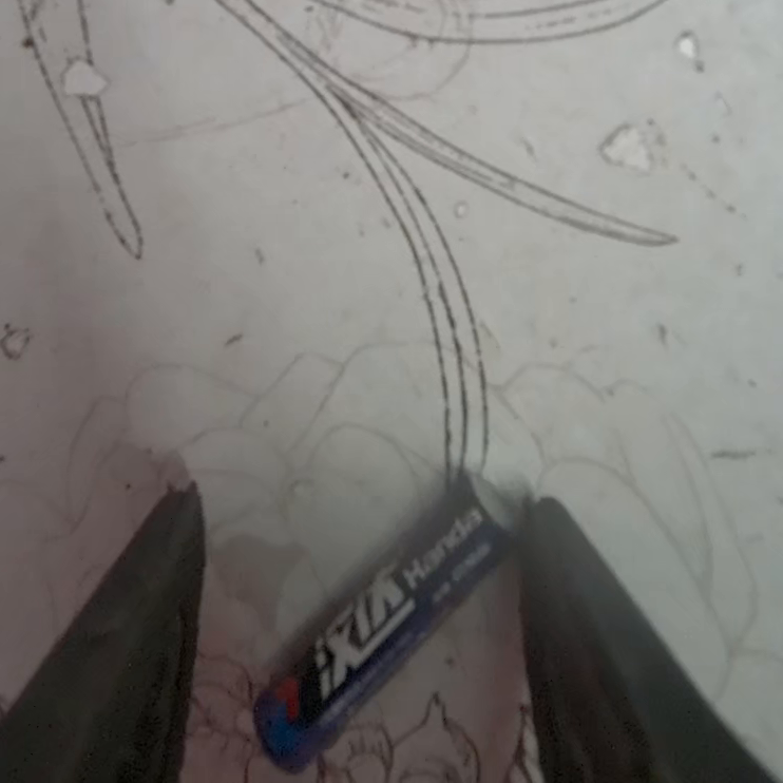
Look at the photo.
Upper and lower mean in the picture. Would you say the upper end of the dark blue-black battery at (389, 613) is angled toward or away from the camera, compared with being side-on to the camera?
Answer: toward the camera
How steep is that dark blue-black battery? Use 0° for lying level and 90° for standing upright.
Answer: 6 deg
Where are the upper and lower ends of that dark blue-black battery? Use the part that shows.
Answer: (499, 496) and (263, 747)
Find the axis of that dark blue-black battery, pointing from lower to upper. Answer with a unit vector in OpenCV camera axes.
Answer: (0.71, -0.68, -0.18)
